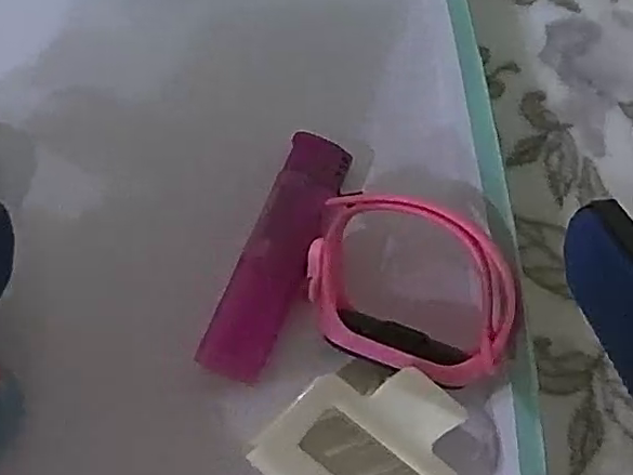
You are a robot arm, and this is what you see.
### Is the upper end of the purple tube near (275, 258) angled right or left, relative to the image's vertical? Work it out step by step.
Ends: upper (326, 139); lower (222, 376)
Result: Right

